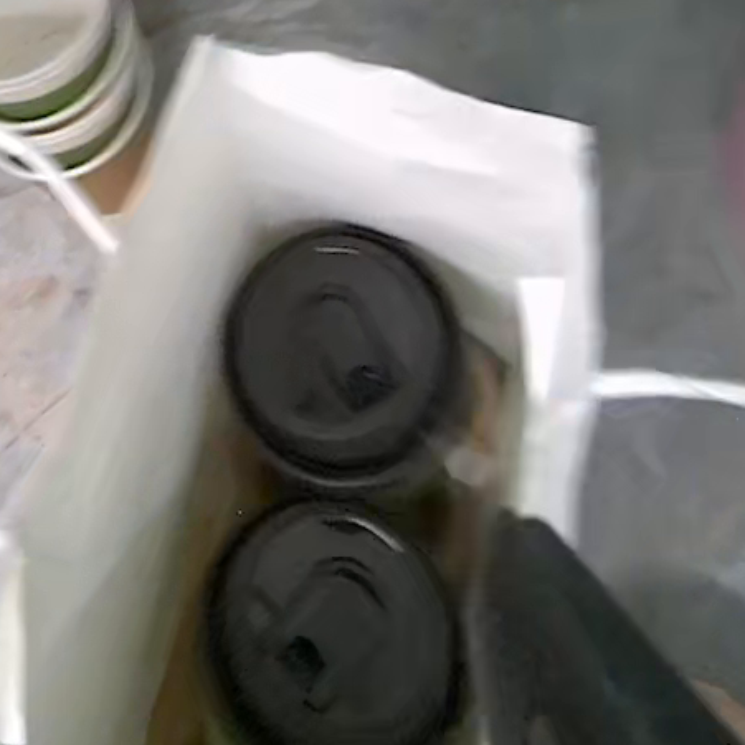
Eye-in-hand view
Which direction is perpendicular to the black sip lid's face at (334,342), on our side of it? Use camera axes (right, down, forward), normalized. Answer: x=-0.05, y=-0.35, z=-0.94
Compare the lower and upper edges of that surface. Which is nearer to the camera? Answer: the lower edge
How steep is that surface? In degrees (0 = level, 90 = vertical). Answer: 7°
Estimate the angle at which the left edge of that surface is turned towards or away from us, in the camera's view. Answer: 4° away from us
